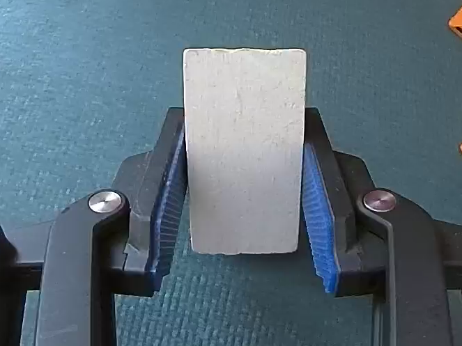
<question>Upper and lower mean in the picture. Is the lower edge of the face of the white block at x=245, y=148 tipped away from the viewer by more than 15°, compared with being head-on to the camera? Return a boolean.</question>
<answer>true</answer>
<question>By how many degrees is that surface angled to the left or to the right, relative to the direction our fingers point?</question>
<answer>2° right</answer>
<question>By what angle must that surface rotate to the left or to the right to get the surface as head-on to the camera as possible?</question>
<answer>turn it 2° left</answer>
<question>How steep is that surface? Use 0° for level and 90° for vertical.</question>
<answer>45°</answer>
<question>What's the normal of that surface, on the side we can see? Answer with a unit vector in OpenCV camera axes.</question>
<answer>(0.01, 0.44, -0.90)</answer>
